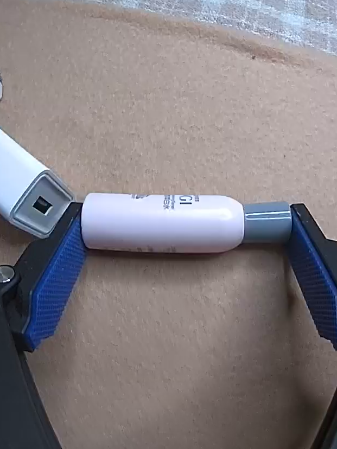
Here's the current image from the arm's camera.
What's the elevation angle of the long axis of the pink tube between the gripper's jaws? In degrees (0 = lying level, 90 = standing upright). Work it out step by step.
Ends: left (81, 219); right (245, 227)
Axis, right to left (right, down, forward): x=-1.00, y=-0.04, z=0.05
Up: x=-0.07, y=-0.22, z=-0.97
Result: 1 degree
